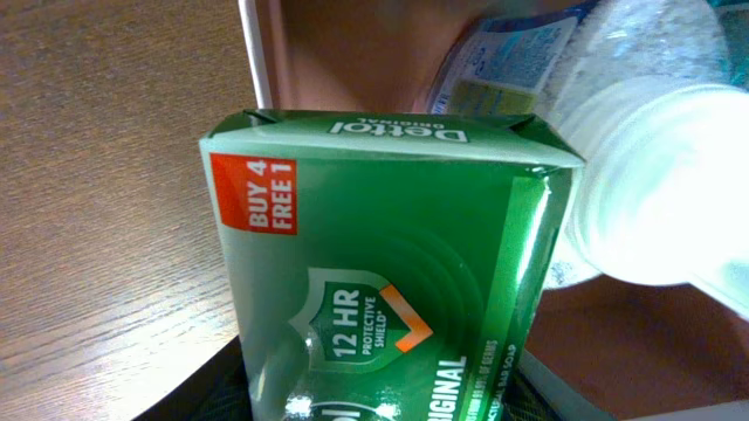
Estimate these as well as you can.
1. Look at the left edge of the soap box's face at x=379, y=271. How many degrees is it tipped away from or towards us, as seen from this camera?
1 degree away from us
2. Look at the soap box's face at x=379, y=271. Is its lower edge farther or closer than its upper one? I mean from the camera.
farther
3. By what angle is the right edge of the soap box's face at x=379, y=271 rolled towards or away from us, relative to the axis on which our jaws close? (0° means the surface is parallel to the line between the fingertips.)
1 degree towards us
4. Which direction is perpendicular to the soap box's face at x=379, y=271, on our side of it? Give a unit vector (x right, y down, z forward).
[-0.03, 0.38, -0.92]
